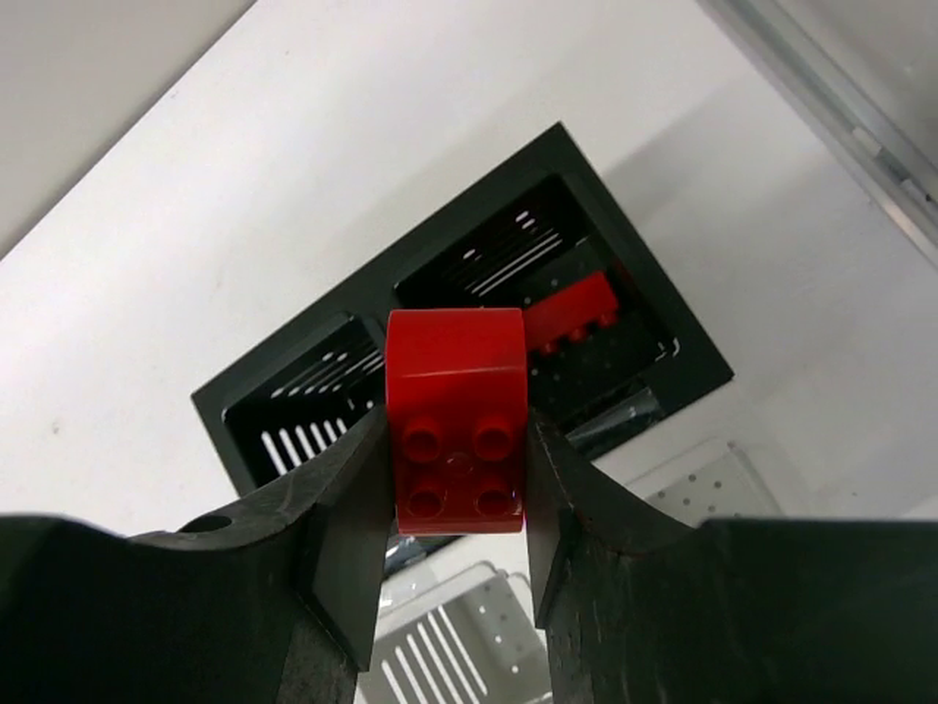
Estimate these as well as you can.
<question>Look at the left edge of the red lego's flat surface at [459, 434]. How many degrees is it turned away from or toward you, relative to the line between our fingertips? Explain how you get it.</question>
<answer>Normal (right, down, forward): [-0.01, 0.28, -0.96]
Line between the fingertips: [1.00, 0.00, -0.03]
Result: 1 degree toward</answer>
